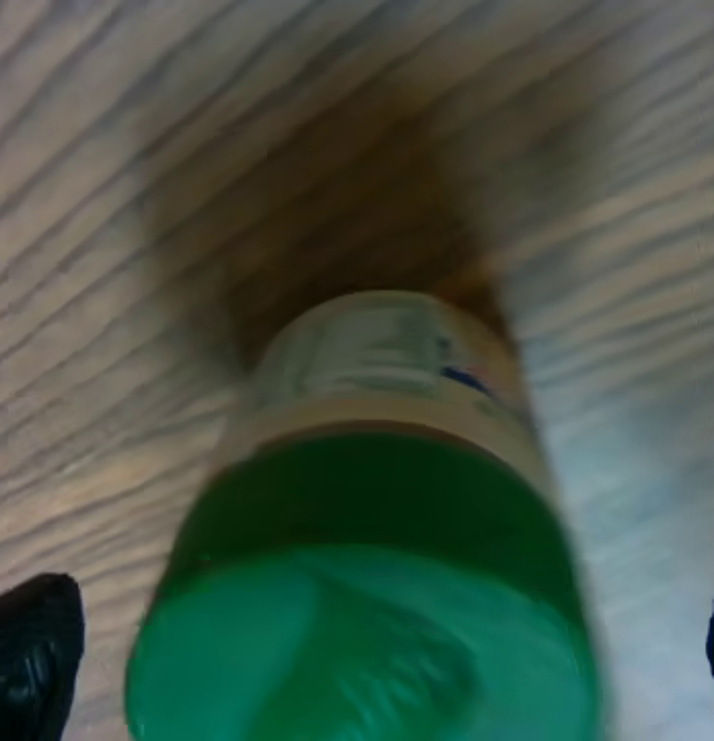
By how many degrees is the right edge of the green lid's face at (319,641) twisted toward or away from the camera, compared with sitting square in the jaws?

4 deg toward

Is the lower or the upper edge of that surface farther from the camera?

lower

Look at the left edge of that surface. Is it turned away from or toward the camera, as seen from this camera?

away

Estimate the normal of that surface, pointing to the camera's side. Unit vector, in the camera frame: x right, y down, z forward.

[-0.14, 0.21, -0.97]

